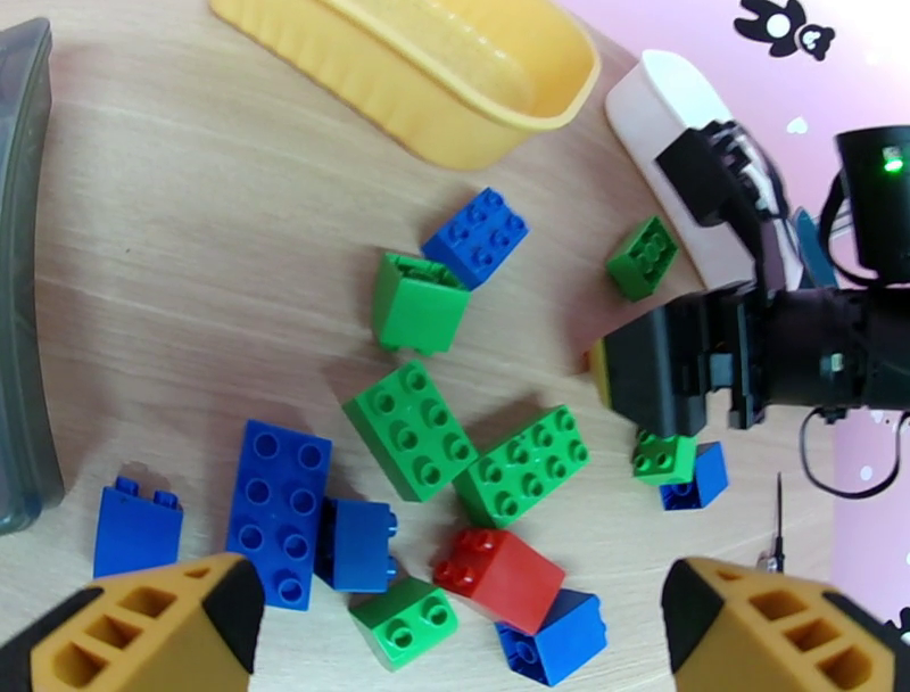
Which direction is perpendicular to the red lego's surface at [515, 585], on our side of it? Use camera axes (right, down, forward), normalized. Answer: x=0.47, y=-0.26, z=-0.84
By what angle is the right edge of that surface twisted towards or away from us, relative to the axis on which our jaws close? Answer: 28 deg away from us
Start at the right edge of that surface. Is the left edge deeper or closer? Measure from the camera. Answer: Closer
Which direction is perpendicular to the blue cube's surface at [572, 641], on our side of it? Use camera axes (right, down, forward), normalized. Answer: x=0.50, y=-0.24, z=-0.83
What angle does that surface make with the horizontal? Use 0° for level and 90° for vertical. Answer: 1 deg
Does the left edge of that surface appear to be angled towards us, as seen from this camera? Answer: Yes
